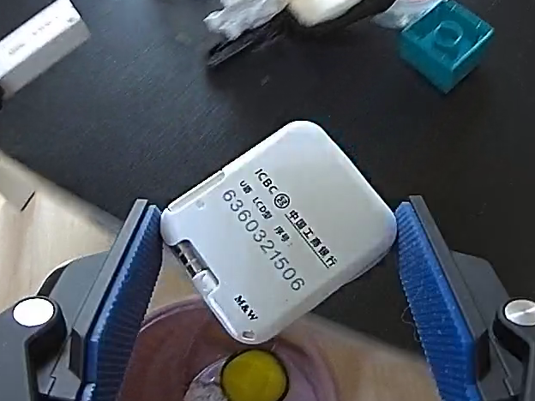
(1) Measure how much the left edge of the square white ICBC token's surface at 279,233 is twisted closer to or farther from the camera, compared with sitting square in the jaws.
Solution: Farther by 1°
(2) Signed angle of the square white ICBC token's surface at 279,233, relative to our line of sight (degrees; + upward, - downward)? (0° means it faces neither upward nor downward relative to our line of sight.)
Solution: 9
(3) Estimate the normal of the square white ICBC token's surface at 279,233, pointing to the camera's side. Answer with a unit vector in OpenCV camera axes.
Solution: x=-0.02, y=-0.22, z=-0.97
